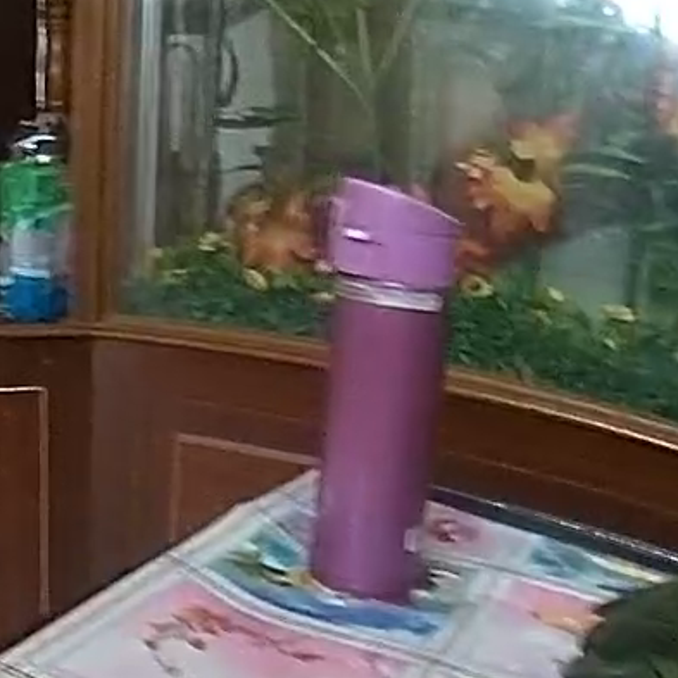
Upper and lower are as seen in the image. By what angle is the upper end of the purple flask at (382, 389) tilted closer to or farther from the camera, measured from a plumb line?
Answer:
1° closer
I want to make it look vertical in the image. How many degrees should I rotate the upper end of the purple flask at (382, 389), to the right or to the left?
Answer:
Turn it 5° left
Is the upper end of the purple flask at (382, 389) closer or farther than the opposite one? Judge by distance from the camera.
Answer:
Closer
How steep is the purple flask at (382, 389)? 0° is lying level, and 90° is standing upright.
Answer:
86°
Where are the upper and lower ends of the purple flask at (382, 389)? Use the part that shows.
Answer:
(396, 183) and (361, 597)
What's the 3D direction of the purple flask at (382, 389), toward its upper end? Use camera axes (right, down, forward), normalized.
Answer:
(0.08, -0.98, -0.17)
